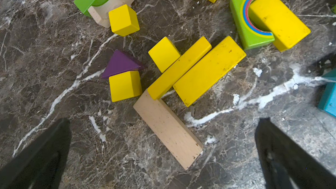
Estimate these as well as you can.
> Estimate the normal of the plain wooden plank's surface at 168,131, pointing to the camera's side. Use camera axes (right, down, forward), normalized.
[-0.25, 0.08, -0.96]
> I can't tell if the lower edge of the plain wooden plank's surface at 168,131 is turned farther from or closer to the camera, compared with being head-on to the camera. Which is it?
farther from the camera
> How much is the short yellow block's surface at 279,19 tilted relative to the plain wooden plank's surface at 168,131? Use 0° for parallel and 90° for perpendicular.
0 deg
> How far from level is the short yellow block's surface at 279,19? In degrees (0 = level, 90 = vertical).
0 deg
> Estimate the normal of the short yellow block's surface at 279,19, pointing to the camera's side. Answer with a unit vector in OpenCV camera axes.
[-0.25, 0.09, -0.96]
